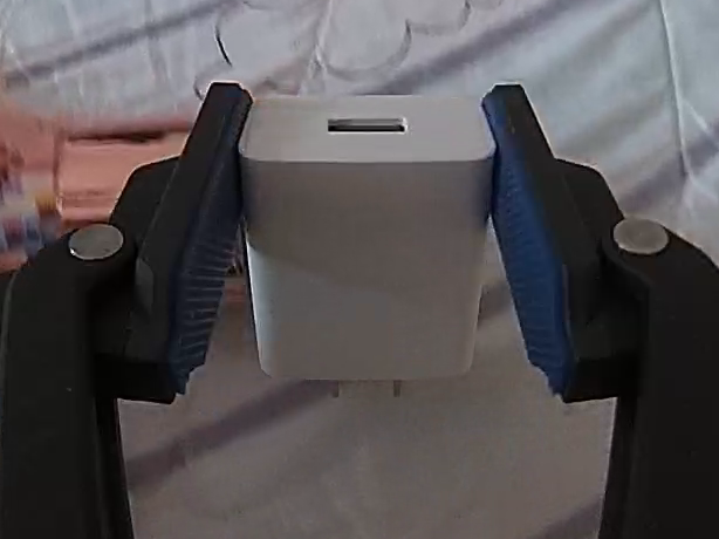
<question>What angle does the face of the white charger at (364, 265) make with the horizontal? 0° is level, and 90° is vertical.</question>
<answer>65°</answer>
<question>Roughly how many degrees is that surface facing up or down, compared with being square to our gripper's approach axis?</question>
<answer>up by 1°</answer>
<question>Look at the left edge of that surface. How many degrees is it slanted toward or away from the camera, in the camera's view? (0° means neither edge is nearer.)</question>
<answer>0°</answer>
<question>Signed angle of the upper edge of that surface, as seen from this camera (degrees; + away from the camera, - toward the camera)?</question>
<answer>-41</answer>
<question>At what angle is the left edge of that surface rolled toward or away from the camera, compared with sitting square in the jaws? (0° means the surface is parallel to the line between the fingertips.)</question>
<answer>0°</answer>
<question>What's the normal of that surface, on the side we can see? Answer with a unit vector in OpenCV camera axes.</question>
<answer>x=0.00, y=0.66, z=-0.75</answer>
